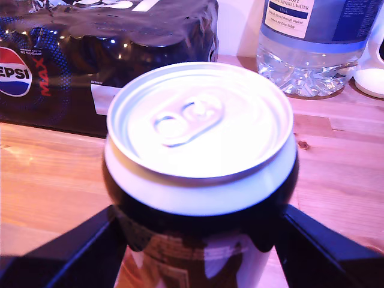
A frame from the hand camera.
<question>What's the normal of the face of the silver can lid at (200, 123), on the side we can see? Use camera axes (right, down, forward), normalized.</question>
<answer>x=-0.04, y=-0.68, z=-0.73</answer>
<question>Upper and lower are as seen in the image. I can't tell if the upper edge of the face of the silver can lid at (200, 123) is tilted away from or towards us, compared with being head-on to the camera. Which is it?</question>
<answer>away</answer>
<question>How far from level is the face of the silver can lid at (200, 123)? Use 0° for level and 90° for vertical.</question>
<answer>7°</answer>
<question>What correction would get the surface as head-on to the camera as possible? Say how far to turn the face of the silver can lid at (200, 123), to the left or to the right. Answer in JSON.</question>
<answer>{"turn": "right", "degrees": 1}</answer>
